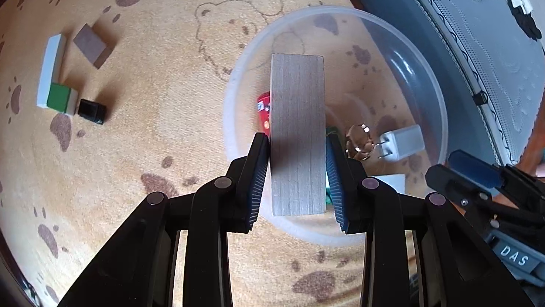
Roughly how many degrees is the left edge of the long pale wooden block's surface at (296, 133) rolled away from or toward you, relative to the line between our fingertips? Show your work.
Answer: Normal (right, down, forward): [0.02, 0.04, -1.00]
Line between the fingertips: [1.00, 0.02, -0.08]
Result: 6° toward me
